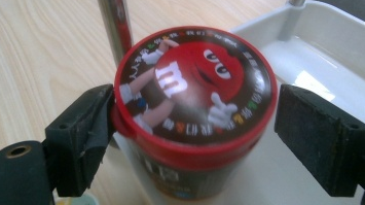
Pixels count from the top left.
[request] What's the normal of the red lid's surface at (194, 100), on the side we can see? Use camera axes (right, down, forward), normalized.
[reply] x=0.04, y=-0.53, z=-0.85
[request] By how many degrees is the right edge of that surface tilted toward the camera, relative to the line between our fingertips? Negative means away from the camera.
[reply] 0
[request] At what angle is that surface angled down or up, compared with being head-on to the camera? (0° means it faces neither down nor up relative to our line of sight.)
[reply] up by 33°
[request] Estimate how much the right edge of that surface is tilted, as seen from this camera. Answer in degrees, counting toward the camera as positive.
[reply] -6
